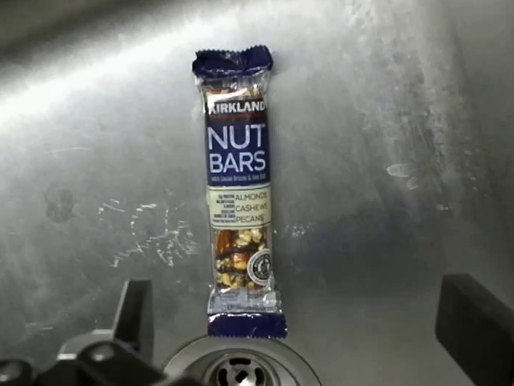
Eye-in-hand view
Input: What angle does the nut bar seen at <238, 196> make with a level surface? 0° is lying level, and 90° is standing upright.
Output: 0°
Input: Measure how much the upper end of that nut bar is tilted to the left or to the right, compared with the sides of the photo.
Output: 2° left
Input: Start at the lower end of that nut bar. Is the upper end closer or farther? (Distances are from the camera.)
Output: closer
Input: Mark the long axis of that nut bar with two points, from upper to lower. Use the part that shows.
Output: <233, 48> and <244, 339>
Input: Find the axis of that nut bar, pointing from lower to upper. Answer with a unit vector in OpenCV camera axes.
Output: [-0.04, -0.99, -0.15]
